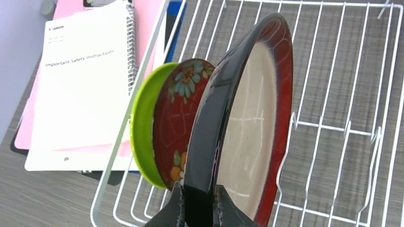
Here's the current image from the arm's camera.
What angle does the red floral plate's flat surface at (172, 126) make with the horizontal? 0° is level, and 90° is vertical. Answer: 70 degrees
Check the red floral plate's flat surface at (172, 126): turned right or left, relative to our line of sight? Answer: Right
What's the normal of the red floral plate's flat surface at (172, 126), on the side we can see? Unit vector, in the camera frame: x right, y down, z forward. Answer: [0.81, -0.01, -0.59]
